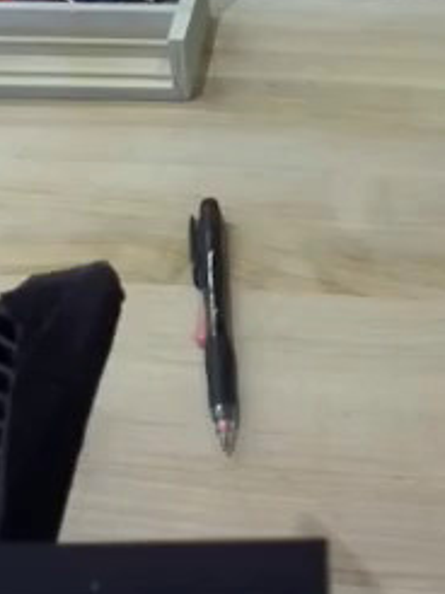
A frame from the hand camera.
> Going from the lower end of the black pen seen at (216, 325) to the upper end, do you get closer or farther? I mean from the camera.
Farther
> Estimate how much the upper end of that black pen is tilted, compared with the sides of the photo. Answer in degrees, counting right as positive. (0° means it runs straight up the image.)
-5
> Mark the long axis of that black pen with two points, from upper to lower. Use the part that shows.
(204, 199) and (228, 455)
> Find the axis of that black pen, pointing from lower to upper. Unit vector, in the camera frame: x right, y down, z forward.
(-0.08, -0.71, 0.70)
